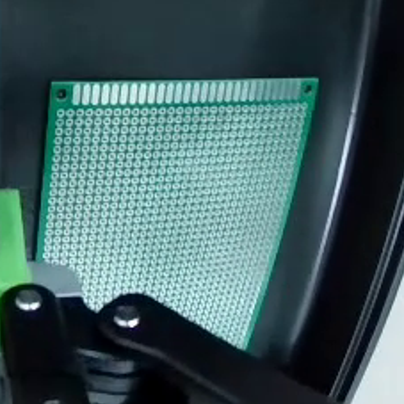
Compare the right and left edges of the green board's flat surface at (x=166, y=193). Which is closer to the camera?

left

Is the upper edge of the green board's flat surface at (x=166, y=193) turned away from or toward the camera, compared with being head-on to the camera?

toward

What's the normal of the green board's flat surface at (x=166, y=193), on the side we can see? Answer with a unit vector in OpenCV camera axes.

(0.38, 0.51, -0.77)

